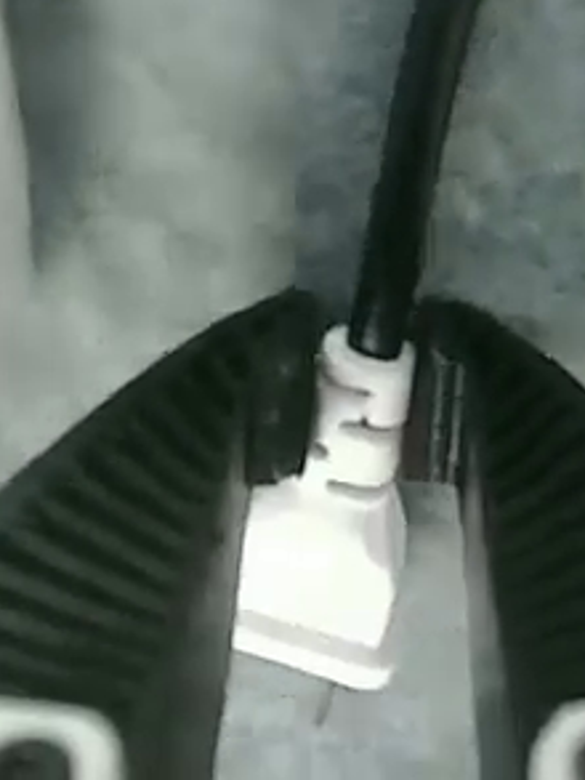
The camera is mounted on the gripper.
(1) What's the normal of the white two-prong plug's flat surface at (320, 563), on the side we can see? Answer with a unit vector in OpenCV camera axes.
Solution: [-0.09, 0.69, -0.72]
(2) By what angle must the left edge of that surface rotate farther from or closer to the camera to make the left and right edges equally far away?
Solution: turn it closer to the camera by 6 deg
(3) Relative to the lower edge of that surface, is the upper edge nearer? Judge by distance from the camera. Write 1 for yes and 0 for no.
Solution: 1
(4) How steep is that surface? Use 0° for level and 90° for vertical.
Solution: 1 deg
